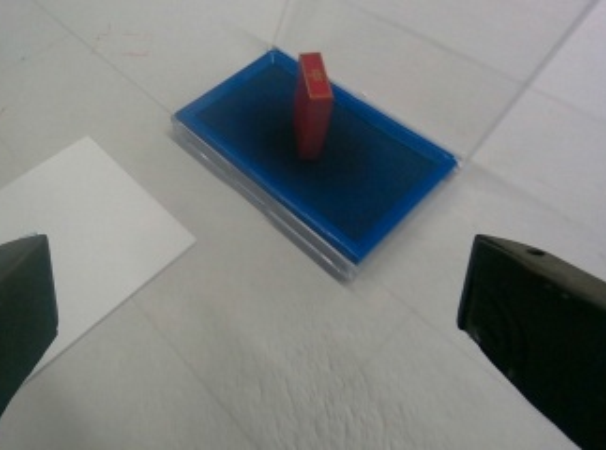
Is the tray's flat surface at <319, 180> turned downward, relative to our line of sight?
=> No
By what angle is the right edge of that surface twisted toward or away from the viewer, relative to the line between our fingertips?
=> 4 deg toward
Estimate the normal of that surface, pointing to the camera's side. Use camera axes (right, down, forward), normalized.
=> (0.12, -0.51, -0.85)
